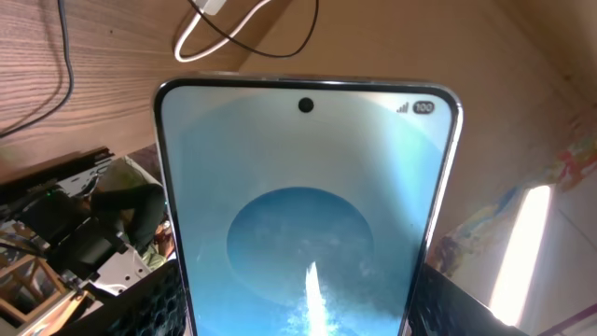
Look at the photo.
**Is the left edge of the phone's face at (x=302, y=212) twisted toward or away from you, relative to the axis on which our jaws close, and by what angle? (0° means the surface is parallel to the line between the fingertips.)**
1 degree away

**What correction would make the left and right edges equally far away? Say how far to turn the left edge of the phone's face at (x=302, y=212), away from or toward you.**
Turn it 1 degree toward me

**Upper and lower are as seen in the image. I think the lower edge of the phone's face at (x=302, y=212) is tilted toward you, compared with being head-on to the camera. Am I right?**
No

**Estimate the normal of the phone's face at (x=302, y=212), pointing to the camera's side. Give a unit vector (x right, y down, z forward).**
[-0.02, 0.38, -0.93]

